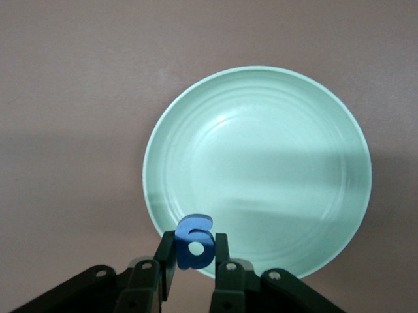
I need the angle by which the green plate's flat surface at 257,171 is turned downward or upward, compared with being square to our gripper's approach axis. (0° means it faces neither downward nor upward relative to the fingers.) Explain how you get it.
Normal (right, down, forward): (-0.13, 0.14, -0.98)
Fingers: (0.01, -0.08, 1.00)
Result: 3 deg downward
